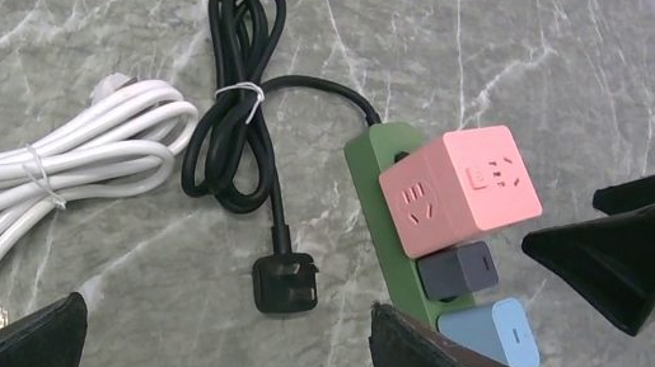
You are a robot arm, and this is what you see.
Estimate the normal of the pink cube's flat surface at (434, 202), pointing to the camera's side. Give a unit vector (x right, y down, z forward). (-0.78, 0.12, -0.61)
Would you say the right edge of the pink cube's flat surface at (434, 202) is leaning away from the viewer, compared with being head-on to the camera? No
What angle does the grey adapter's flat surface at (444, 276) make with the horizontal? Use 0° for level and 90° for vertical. 90°
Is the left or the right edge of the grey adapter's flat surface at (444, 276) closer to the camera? Right
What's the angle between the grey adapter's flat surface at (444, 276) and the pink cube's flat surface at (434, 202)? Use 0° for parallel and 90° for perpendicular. 3°
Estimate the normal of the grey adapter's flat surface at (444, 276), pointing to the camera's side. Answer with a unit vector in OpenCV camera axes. (-0.76, 0.16, -0.62)
